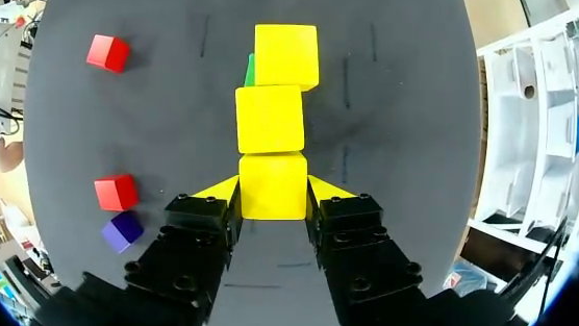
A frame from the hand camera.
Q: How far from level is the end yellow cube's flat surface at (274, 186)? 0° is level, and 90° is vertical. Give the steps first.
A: Normal (right, down, forward): [0.04, 0.21, -0.98]
Up: [0.08, 0.18, -0.98]
Result: 3 degrees.
